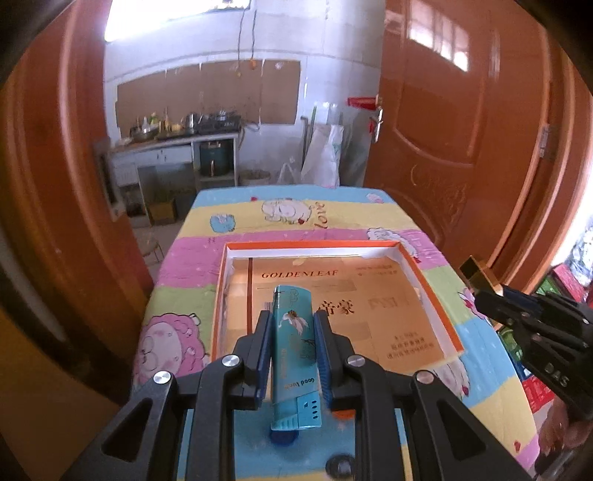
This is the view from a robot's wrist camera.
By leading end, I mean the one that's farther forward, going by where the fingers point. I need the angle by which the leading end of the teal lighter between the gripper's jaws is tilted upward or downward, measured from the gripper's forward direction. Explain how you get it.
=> Ends: upper x=292, y=285; lower x=297, y=430
Axis, lower to upper (right, down, forward): [-0.04, -0.74, 0.67]
Fingers: [-0.02, -0.19, 0.98]
Result: Upward by 37°.
